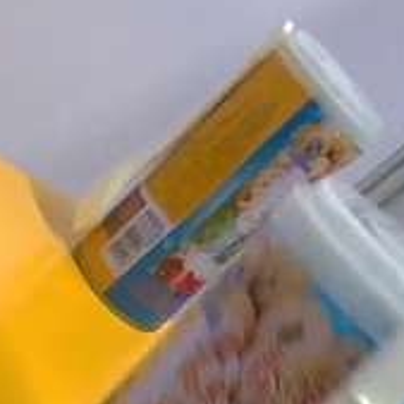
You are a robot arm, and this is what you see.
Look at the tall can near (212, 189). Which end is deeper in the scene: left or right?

The left end.

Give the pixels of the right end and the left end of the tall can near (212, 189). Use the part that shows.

(339, 66) and (100, 297)

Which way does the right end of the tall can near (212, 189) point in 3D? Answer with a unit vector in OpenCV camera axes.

[0.71, -0.67, -0.22]

